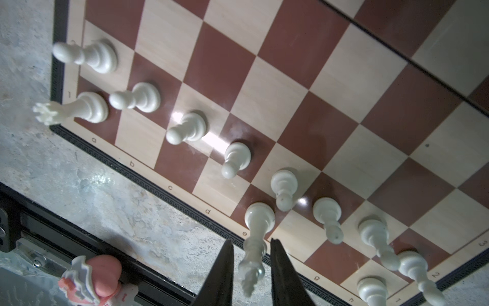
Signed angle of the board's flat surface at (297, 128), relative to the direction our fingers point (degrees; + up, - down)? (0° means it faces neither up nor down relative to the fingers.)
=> 7
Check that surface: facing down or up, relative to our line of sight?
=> down
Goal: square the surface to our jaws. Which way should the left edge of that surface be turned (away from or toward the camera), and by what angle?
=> turn it 10° toward the camera
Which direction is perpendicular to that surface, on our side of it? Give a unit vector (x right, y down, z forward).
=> x=-0.20, y=0.35, z=-0.92
